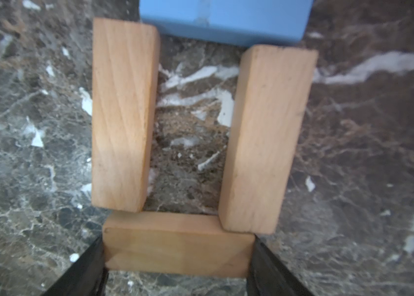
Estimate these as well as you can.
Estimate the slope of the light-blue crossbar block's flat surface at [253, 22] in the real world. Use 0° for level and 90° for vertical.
2 degrees

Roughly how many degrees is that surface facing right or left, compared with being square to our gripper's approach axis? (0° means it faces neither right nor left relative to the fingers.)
Left by 5 degrees

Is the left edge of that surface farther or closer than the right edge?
Closer

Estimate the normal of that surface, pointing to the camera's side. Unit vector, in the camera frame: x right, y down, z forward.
x=0.09, y=0.25, z=-0.96

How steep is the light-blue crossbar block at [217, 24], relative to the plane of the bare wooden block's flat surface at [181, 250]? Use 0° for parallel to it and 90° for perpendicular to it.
5 degrees

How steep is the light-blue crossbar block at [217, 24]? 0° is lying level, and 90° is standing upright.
3 degrees

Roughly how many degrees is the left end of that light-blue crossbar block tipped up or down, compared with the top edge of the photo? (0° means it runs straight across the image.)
Up by 4 degrees

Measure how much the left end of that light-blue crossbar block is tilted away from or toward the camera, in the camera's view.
Toward by 5 degrees

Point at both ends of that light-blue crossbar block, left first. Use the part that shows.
[140, 19] and [305, 30]

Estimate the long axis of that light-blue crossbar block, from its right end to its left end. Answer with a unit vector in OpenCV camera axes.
x=-0.99, y=-0.11, z=-0.11

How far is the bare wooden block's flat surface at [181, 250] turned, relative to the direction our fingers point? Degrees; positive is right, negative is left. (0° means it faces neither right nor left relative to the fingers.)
-1

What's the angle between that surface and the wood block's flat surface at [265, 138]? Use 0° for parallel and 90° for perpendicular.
3 degrees

